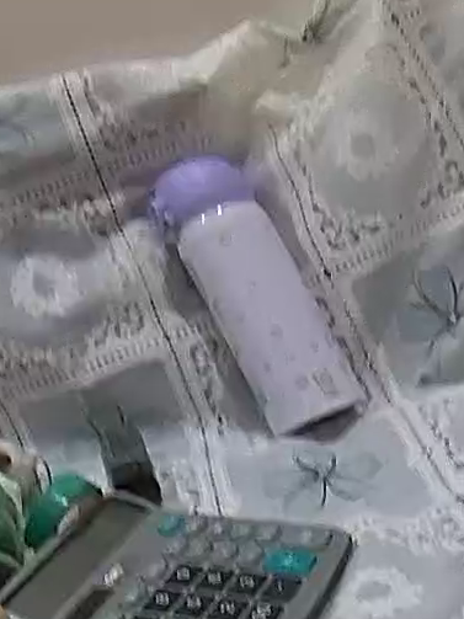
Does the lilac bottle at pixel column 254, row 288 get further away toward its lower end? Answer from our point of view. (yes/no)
no
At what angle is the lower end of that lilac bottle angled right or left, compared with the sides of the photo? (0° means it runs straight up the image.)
25 deg right
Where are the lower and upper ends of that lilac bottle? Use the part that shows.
column 314, row 423 and column 190, row 157
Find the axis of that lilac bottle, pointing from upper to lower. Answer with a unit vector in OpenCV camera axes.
x=0.38, y=0.89, z=-0.24
